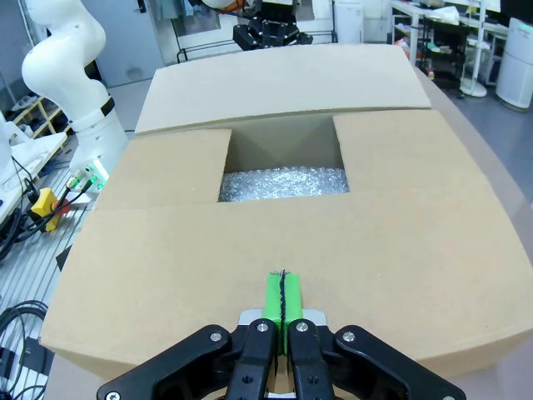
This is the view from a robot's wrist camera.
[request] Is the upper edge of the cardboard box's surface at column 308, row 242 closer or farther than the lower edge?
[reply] Farther
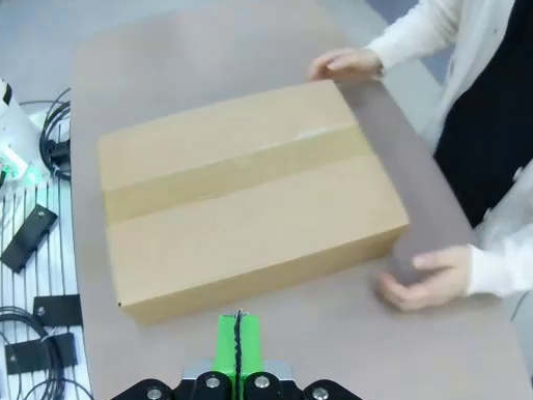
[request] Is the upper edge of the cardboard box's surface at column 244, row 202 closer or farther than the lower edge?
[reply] Farther
